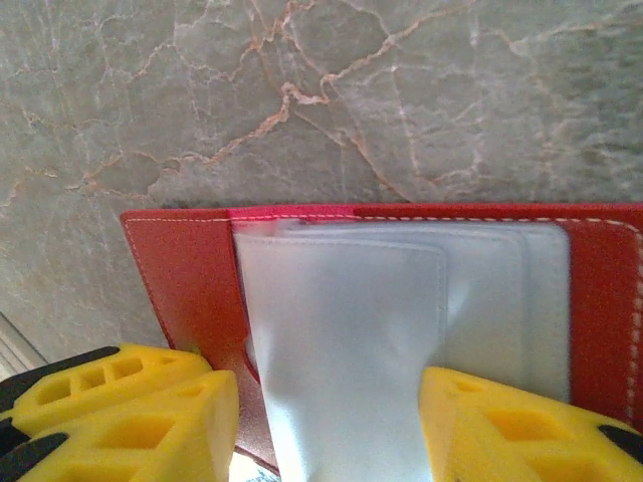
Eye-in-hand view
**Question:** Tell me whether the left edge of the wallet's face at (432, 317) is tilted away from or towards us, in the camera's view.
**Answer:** Away.

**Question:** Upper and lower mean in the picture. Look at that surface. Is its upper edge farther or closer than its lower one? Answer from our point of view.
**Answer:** Closer.

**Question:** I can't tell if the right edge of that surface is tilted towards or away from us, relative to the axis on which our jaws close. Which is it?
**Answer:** Towards.

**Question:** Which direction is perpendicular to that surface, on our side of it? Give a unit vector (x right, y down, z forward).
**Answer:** (-0.54, 0.31, -0.78)

